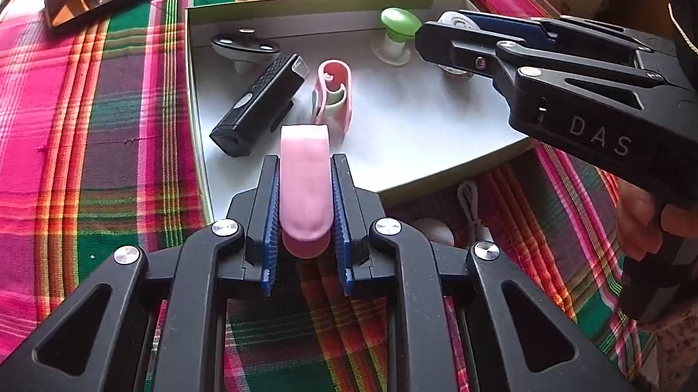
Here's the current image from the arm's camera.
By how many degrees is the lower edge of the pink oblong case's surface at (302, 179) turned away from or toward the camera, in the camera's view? 25° toward
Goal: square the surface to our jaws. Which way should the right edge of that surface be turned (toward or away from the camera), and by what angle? turn it 4° away from the camera
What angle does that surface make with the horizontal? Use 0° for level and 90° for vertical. 10°
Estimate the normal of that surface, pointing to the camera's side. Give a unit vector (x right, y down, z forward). x=0.07, y=-0.38, z=-0.92
